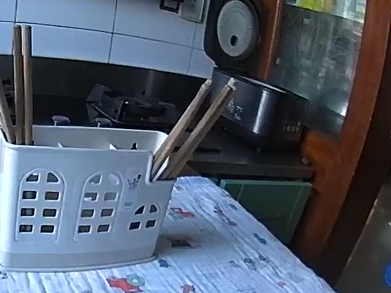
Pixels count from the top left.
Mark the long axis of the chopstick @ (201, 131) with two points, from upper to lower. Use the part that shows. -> (235, 80) and (164, 181)
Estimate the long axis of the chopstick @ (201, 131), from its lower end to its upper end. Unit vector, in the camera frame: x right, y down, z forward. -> x=0.52, y=-0.69, z=-0.51
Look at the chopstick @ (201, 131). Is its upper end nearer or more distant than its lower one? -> Nearer
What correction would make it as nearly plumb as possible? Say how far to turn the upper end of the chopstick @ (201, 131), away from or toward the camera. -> Turn it 18 degrees away from the camera
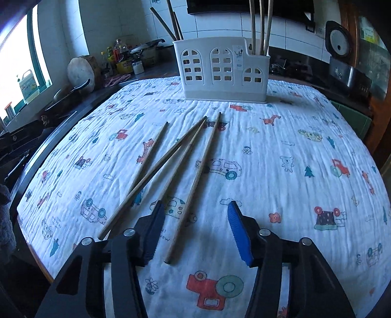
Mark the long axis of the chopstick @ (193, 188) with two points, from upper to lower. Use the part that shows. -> (220, 112) and (166, 263)
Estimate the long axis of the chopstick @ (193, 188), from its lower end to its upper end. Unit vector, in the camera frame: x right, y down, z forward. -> x=0.29, y=-0.72, z=0.63
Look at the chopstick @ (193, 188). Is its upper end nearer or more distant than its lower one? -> More distant
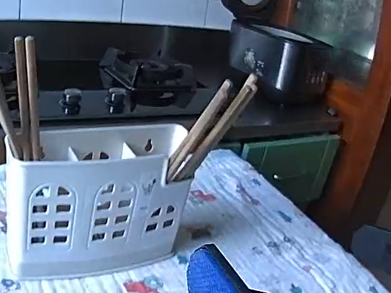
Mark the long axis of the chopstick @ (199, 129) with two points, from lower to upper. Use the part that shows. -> (164, 176) and (231, 81)
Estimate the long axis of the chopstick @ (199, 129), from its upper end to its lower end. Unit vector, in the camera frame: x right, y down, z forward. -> x=-0.53, y=0.70, z=0.48
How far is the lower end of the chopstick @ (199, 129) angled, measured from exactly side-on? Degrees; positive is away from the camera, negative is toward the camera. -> 27
